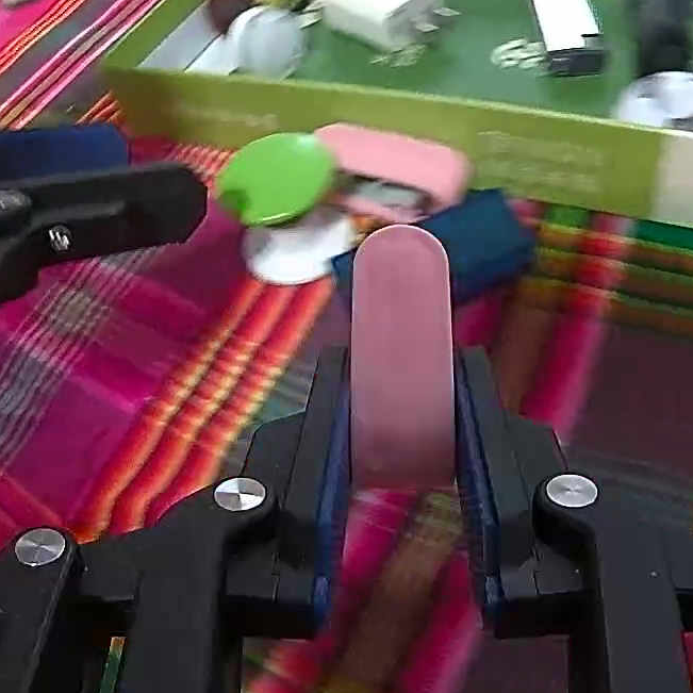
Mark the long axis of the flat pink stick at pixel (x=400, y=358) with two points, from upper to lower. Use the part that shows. (x=395, y=225) and (x=405, y=491)
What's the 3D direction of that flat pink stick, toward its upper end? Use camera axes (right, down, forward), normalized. [-0.02, -0.98, 0.18]
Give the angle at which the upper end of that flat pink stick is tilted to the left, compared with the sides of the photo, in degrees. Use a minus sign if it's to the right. 2
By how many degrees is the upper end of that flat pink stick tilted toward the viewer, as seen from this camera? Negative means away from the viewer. -10
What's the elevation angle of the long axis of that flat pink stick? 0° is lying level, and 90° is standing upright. 20°
